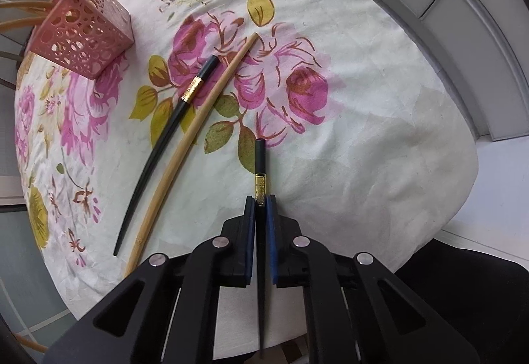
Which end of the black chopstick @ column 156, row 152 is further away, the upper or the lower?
lower

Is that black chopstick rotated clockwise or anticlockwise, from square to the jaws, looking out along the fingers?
clockwise

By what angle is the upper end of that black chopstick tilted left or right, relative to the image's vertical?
27° right

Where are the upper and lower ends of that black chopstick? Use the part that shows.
column 216, row 56 and column 115, row 256

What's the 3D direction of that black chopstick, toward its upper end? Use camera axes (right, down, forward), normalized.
[0.53, -0.84, -0.12]

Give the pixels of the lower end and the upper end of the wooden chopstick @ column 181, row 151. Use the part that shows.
column 128, row 278 and column 256, row 33

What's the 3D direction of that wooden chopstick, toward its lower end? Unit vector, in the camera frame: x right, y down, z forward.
[-0.50, 0.86, 0.10]

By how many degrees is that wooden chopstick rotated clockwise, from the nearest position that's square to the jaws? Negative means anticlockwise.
31

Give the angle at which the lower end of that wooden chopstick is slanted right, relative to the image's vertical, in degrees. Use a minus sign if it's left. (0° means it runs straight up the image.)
-28

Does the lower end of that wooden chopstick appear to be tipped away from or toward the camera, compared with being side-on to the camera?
away

